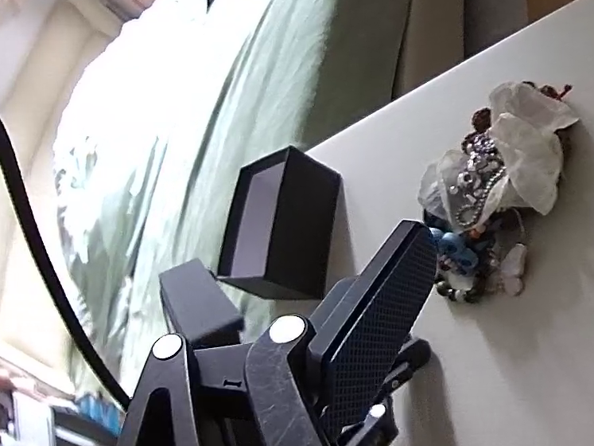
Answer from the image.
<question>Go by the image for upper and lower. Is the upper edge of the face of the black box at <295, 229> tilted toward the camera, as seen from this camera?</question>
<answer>no</answer>
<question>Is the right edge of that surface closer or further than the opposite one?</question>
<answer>further</answer>
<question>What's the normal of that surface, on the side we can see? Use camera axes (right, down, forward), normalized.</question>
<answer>x=0.55, y=-0.13, z=-0.83</answer>
